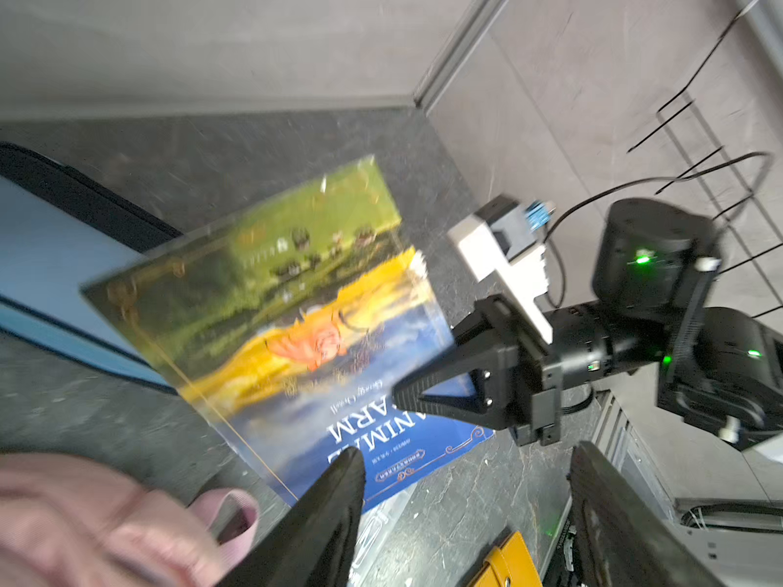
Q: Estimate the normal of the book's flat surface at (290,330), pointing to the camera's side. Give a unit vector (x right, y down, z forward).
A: [0.10, 0.29, -0.95]
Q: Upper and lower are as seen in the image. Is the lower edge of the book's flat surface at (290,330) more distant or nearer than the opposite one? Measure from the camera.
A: more distant
